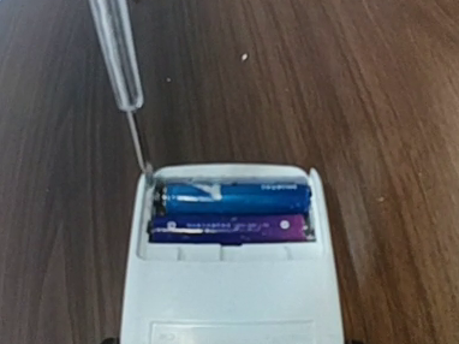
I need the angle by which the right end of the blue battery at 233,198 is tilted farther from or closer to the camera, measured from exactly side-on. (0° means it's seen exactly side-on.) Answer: 1 degree closer to the camera
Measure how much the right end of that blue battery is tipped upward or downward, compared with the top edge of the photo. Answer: 0 degrees
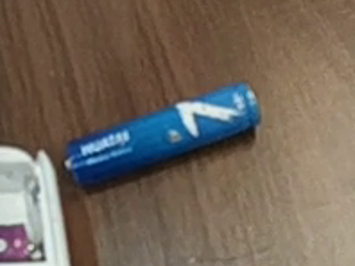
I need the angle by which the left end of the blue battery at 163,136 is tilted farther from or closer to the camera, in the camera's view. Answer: 3 degrees closer to the camera
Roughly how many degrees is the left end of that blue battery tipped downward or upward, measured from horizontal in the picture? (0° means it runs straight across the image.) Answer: 20 degrees downward
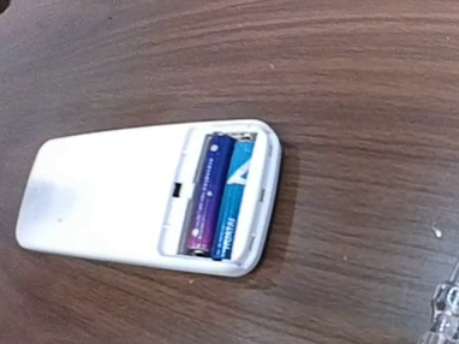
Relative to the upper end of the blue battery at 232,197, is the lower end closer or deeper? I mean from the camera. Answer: Closer
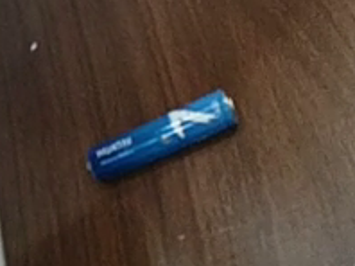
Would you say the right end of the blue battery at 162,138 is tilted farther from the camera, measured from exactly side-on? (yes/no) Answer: No
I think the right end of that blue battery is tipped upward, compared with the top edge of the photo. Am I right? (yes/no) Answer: Yes
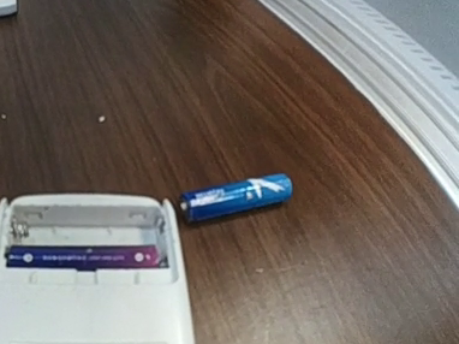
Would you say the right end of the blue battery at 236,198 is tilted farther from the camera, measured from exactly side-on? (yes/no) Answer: Yes
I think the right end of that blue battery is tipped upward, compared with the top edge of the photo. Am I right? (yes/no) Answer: Yes
